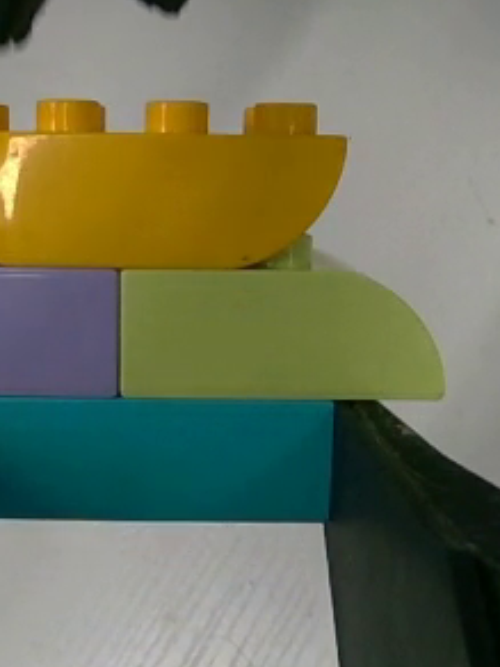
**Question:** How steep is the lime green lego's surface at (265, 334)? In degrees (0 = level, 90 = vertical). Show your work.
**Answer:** Normal (right, down, forward): (0.12, 0.17, -0.98)
Up: (-0.25, -0.38, -0.89)
Result: 39°

